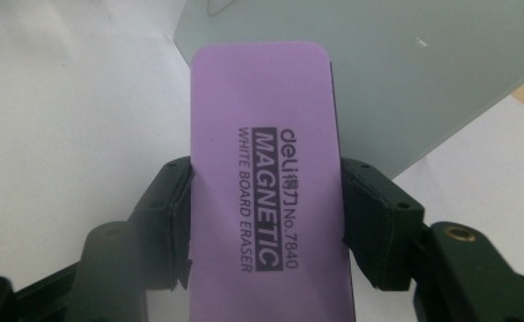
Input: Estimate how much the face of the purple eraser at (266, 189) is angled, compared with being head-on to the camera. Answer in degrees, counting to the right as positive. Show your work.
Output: Normal (right, down, forward): x=0.04, y=-0.18, z=-0.98
Result: 3
